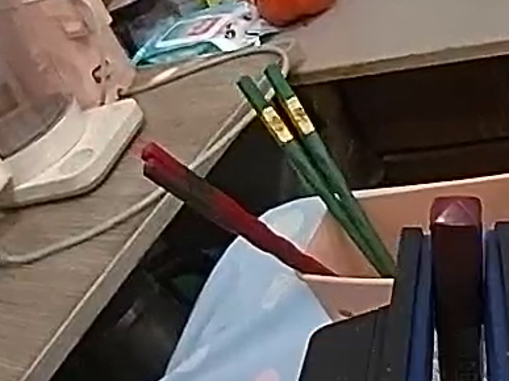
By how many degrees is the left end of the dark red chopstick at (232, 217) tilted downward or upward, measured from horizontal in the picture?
upward by 34°
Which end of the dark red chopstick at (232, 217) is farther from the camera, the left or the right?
the right end
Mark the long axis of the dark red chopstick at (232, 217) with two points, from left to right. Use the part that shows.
(138, 152) and (329, 280)
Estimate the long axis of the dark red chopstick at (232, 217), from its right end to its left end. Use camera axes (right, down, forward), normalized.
x=-0.70, y=-0.49, z=-0.52
